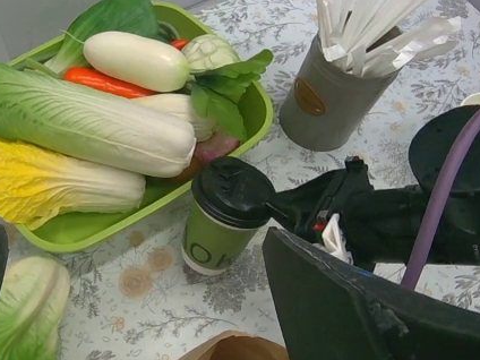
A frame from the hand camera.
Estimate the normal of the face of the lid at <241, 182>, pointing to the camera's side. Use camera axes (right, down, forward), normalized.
[0.38, -0.69, -0.61]
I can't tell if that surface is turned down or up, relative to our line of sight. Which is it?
up
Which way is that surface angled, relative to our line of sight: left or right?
right
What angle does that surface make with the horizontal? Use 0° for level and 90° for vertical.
23°
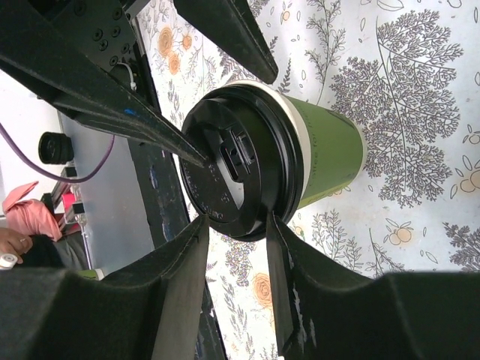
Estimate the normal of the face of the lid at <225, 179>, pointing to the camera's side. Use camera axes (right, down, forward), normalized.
[-0.72, 0.22, -0.66]
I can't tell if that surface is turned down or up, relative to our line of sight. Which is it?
down
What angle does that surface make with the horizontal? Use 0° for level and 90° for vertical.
7°
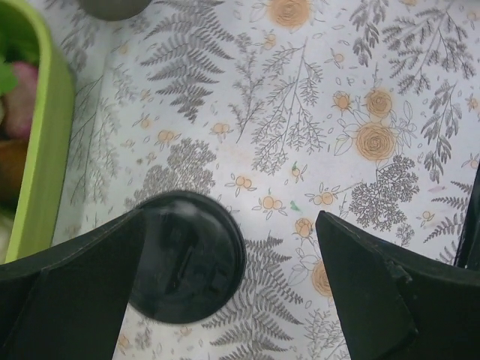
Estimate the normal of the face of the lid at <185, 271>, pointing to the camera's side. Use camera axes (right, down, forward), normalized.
[-0.09, -0.05, -0.99]
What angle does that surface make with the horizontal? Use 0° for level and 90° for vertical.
5°
